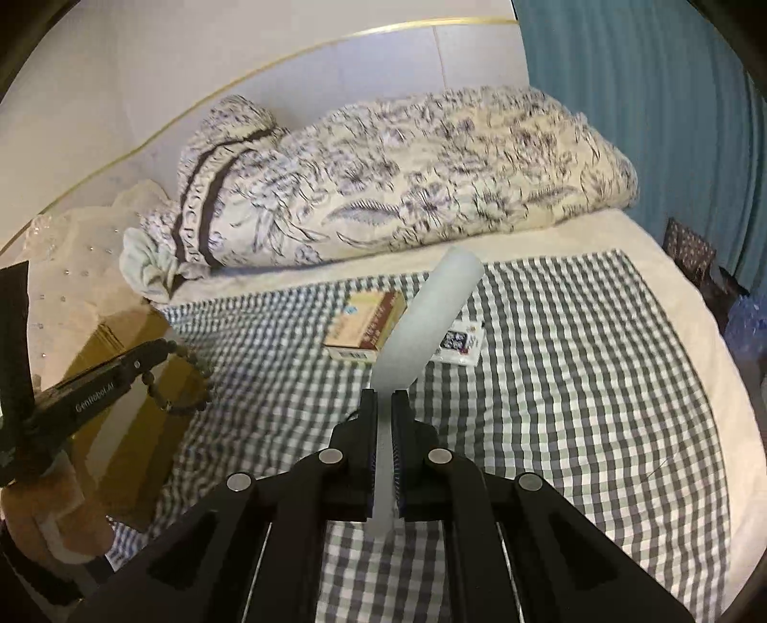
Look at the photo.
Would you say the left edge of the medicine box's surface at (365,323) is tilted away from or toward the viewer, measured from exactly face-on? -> away
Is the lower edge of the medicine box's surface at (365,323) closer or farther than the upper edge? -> closer
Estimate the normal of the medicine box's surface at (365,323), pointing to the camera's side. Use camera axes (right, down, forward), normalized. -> x=-0.26, y=-0.74, z=-0.61
